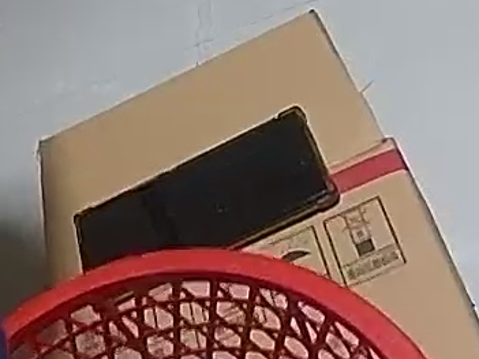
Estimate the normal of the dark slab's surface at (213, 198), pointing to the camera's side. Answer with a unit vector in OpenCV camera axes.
[-0.39, -0.54, -0.75]
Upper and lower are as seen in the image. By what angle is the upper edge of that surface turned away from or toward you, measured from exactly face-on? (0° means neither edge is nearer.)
35 degrees away from me
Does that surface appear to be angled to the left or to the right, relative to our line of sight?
to the left
